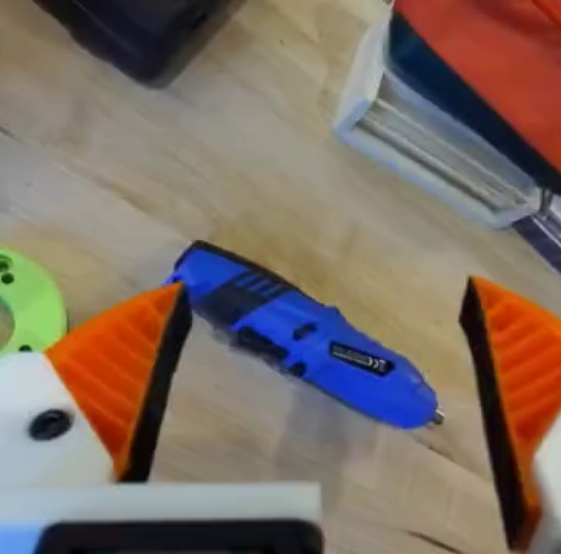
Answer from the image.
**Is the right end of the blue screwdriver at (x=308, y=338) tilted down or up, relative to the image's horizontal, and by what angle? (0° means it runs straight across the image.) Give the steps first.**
Ends: right (x=440, y=422); left (x=179, y=257)
Result: 32° down.

